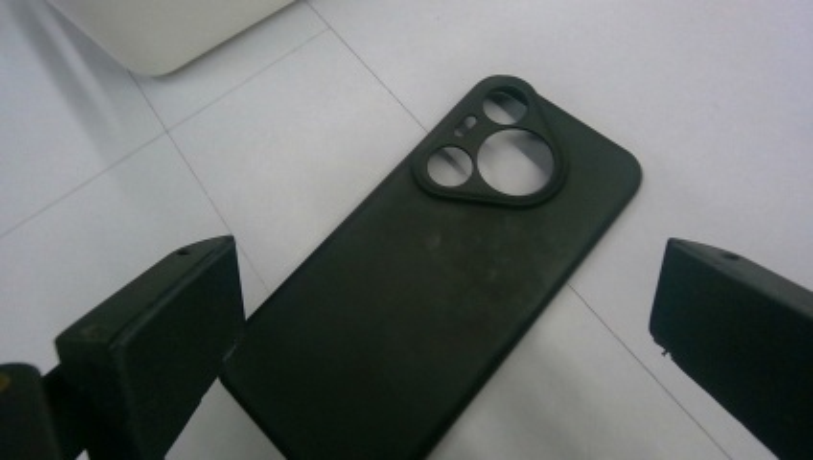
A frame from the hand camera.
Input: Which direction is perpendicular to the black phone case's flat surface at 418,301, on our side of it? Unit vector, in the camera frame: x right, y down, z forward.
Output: (-0.08, -0.32, -0.94)
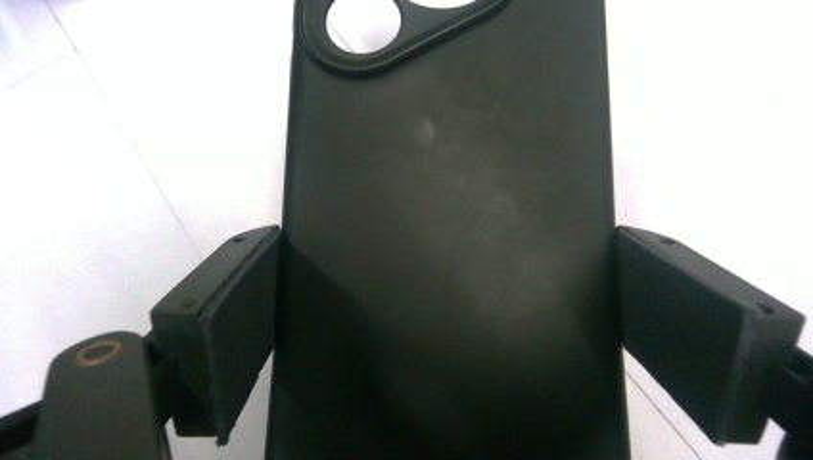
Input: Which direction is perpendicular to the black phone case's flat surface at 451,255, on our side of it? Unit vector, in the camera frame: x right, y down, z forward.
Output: (0.04, -0.10, -0.99)
